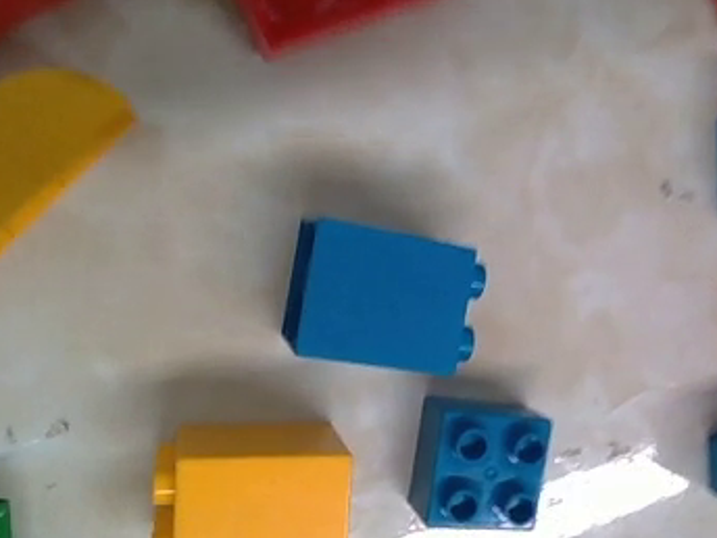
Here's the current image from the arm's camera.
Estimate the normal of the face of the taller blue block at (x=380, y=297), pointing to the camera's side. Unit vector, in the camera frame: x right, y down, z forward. (0.18, 0.04, -0.98)
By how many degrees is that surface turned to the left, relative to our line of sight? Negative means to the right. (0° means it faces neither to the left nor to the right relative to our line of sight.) -12
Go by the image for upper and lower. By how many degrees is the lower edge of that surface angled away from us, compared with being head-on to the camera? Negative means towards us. 4
